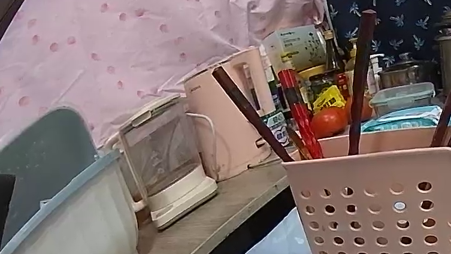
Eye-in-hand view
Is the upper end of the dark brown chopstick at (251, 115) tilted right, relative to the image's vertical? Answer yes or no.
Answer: No
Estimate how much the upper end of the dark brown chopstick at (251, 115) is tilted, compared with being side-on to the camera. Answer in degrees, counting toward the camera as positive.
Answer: 12
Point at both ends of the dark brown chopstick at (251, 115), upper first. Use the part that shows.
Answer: (215, 68) and (289, 163)
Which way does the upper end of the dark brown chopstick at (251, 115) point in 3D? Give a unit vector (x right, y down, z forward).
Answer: x=-0.66, y=-0.73, z=-0.18
